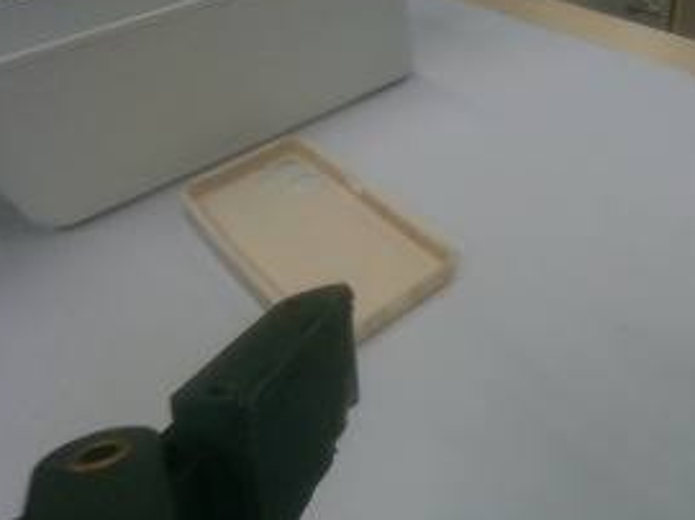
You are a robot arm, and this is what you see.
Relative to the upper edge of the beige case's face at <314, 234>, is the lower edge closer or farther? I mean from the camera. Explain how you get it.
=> Normal (right, down, forward): [-0.25, -0.70, -0.66]
Result: closer
